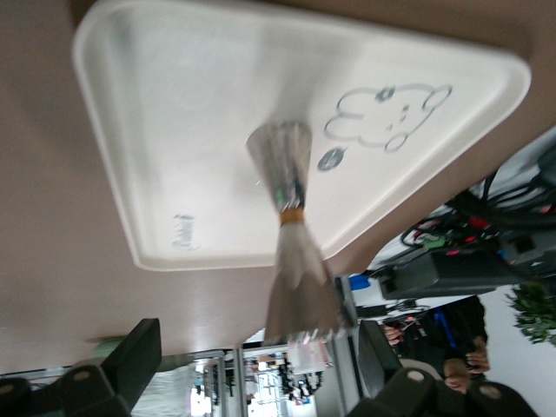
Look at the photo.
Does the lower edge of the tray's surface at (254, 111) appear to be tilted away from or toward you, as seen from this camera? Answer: Away
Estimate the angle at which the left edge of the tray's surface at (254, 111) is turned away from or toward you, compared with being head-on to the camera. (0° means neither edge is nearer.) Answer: Toward by 8 deg
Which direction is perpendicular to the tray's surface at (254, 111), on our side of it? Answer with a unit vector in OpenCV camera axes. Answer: x=0.13, y=0.89, z=-0.43
